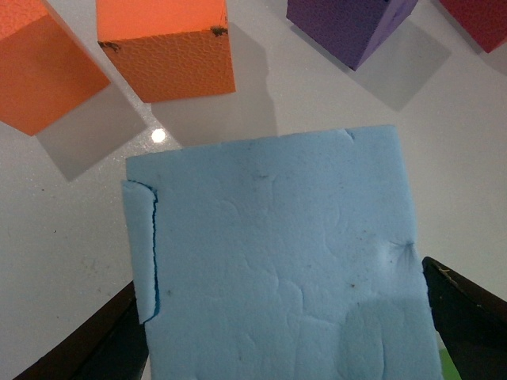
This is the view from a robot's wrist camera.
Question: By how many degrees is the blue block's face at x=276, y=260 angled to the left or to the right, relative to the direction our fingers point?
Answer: To the left by 1°

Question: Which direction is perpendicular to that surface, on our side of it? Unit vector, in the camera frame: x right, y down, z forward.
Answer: x=0.01, y=-0.19, z=-0.98

